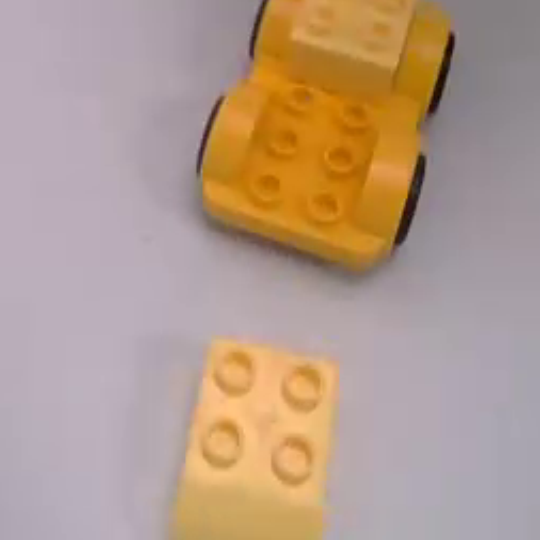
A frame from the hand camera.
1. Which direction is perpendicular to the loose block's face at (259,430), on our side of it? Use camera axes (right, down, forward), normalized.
x=0.09, y=-0.45, z=-0.89
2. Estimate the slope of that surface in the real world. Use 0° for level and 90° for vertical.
3 degrees
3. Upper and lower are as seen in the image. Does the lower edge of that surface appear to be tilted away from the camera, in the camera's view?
no
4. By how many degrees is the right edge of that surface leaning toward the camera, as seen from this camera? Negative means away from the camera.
-5
